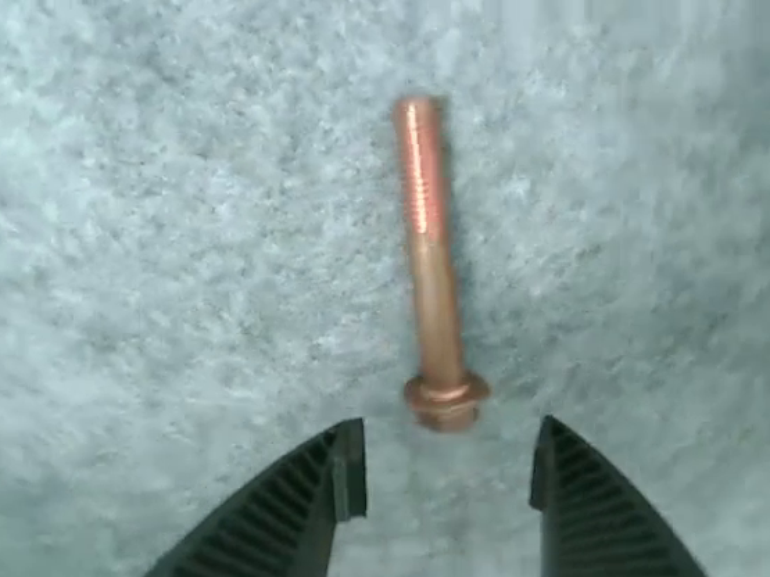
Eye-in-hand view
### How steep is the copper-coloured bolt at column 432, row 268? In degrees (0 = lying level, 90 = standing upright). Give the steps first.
Ends: upper column 414, row 96; lower column 450, row 431
Axis, lower to upper (right, down, forward): (-0.13, -0.94, -0.33)
Up: (0.01, 0.36, -0.93)
Result: 2 degrees

